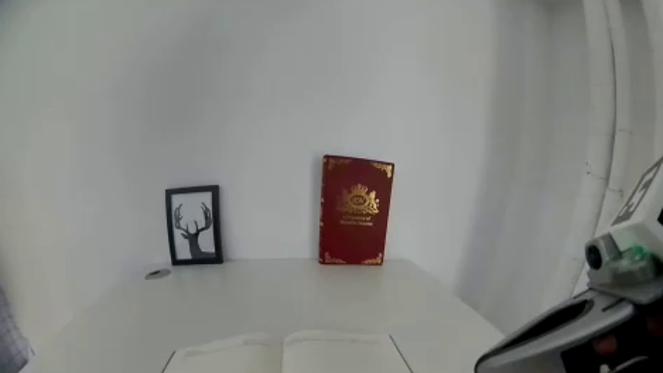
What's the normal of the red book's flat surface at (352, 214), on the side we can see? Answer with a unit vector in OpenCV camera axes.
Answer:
[0.03, -0.03, -1.00]
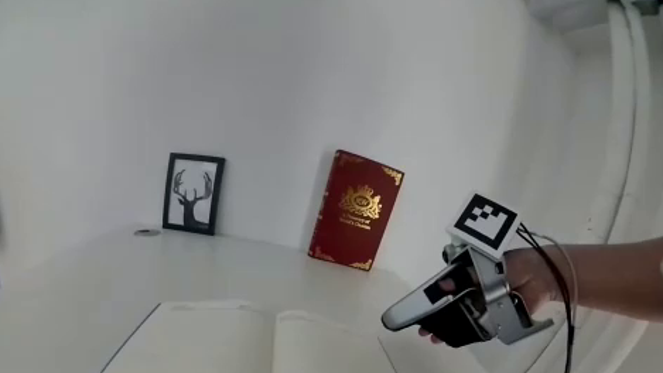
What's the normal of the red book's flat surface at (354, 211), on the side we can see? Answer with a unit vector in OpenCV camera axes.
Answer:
[0.10, -0.04, -0.99]
